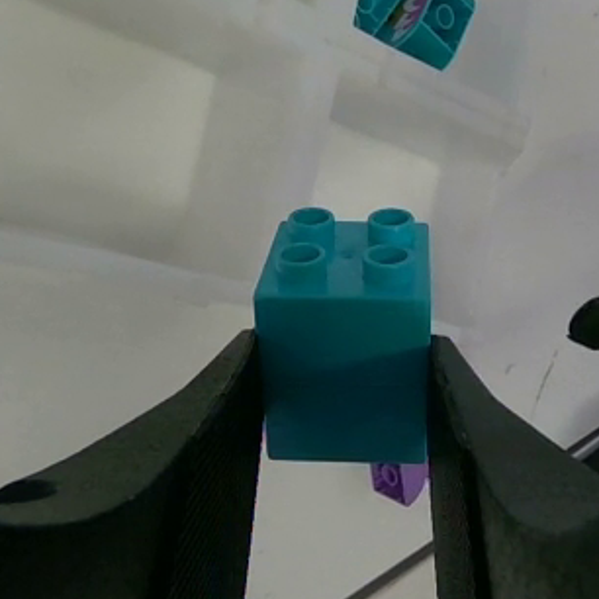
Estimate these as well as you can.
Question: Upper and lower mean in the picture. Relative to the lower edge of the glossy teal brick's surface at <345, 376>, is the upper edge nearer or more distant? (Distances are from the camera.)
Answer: nearer

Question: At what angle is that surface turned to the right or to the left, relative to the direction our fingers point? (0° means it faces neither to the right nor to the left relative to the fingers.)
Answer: 0°

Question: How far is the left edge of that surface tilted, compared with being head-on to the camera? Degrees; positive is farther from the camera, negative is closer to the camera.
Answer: 4

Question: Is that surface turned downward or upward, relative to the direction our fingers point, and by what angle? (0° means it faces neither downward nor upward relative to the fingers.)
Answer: up by 22°

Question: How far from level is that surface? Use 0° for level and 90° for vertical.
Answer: 46°

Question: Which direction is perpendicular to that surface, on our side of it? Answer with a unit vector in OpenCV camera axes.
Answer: [-0.10, 0.53, -0.84]

